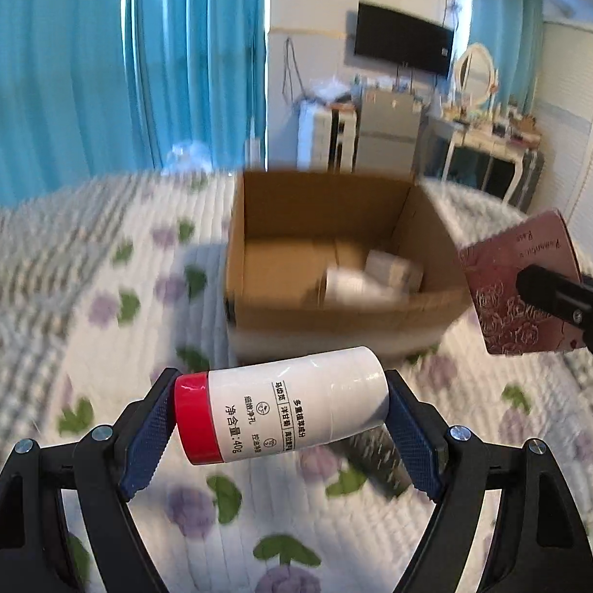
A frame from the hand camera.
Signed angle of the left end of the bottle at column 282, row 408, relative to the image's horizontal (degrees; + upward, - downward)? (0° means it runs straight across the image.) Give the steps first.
Ends: left column 177, row 426; right column 386, row 380
Result: -12
